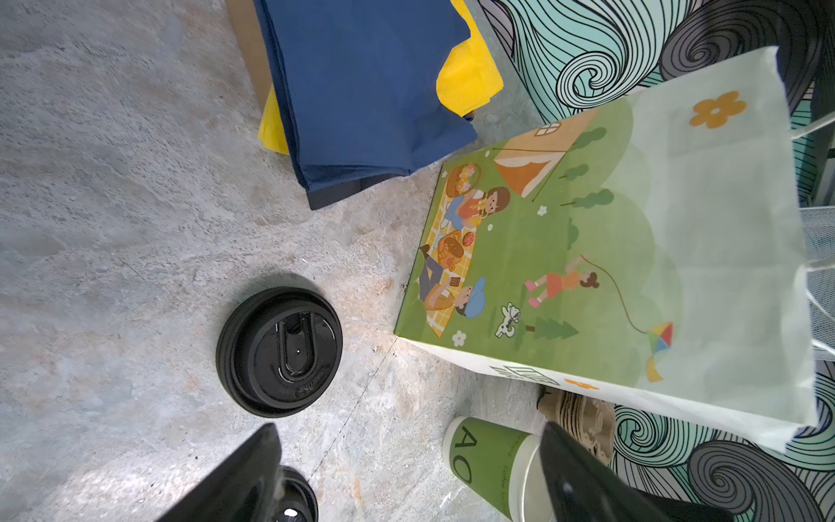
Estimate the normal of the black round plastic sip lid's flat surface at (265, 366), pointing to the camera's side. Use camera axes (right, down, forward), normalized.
(0.75, -0.03, -0.66)
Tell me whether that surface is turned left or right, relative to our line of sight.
right
